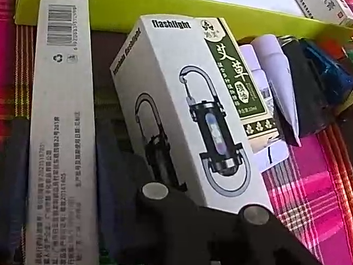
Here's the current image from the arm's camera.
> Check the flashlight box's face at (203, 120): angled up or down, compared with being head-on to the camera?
Up
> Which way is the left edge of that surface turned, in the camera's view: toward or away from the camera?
Toward
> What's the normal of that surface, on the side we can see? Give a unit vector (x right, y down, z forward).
(0.50, -0.38, -0.78)
